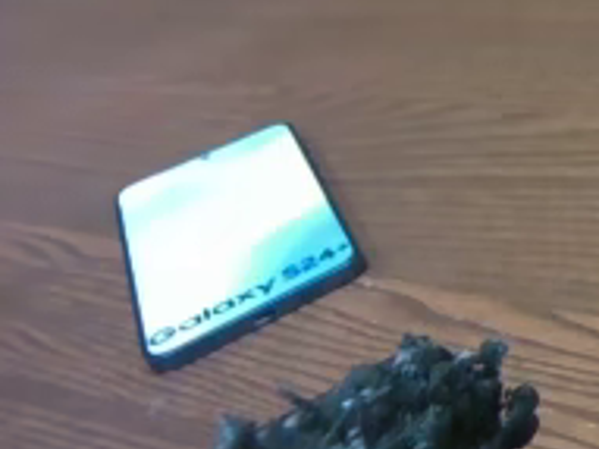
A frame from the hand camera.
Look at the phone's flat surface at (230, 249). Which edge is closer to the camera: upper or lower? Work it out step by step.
Normal (right, down, forward): x=-0.44, y=-0.76, z=-0.48
Result: lower
